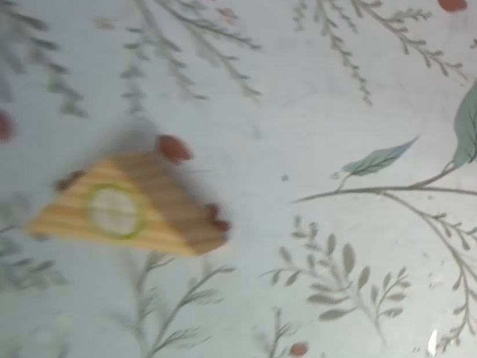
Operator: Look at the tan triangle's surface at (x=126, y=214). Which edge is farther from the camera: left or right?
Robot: The left edge
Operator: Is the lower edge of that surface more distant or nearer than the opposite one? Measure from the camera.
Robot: More distant
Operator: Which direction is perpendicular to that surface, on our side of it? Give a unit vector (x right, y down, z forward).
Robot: [-0.59, 0.24, -0.78]
